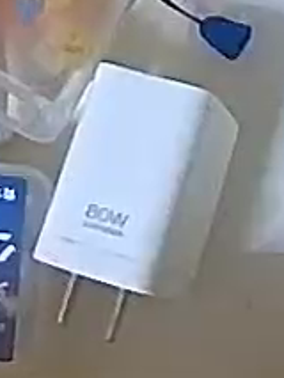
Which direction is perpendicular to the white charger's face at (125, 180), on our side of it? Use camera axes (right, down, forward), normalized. (-0.18, -0.12, -0.98)
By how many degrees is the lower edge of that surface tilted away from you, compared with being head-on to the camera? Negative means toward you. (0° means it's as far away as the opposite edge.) -7
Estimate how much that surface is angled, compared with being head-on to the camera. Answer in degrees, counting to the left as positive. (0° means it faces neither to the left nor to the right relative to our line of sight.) 11
